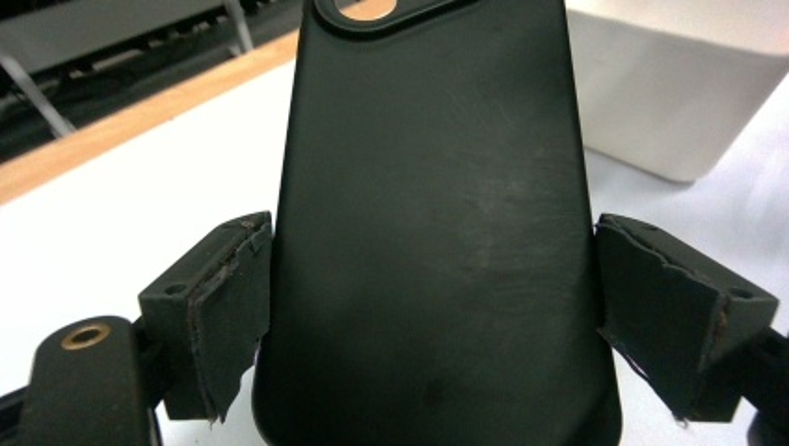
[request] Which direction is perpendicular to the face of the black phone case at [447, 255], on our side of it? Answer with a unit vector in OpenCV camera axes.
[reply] [0.00, -0.19, -0.98]
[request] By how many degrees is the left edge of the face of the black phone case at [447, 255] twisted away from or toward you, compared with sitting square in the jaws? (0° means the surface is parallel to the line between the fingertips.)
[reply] 0 degrees.
